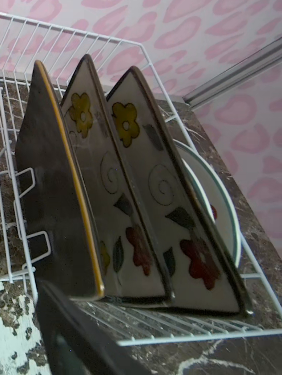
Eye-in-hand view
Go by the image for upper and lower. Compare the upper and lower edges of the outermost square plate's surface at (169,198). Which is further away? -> The lower edge
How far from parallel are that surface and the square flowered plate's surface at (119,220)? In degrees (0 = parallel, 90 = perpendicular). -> 5°
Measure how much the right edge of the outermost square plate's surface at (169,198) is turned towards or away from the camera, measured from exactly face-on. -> 60° towards the camera
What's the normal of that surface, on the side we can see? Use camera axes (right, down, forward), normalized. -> x=-0.89, y=0.09, z=-0.45
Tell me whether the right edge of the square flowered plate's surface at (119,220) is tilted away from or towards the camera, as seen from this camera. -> Towards the camera
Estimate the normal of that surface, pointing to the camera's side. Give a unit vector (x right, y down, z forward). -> x=-0.86, y=0.04, z=-0.50
